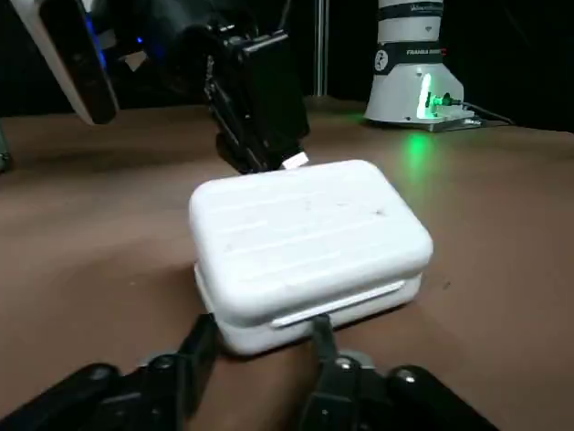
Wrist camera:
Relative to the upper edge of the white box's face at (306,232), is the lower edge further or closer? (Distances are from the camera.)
closer

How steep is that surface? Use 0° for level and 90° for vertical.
28°

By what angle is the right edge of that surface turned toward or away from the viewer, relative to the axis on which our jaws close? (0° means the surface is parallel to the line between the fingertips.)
away by 9°

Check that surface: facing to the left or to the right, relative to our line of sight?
right

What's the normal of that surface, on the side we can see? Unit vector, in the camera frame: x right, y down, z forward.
x=0.14, y=-0.63, z=-0.76

